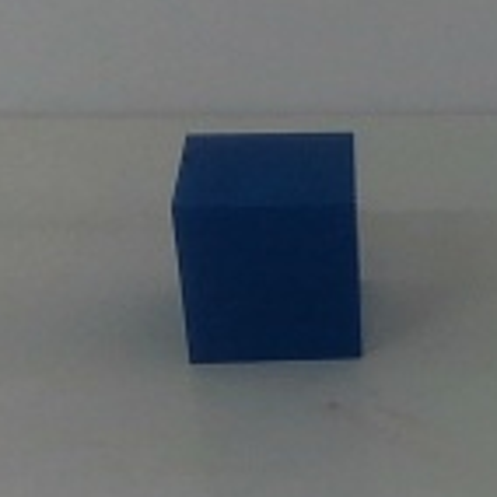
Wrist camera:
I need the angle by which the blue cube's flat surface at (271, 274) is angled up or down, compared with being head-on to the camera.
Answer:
Down by 31°.
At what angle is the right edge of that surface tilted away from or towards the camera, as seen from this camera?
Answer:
Towards by 1°.
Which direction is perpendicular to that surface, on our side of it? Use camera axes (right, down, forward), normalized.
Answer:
[-0.02, 0.50, -0.86]
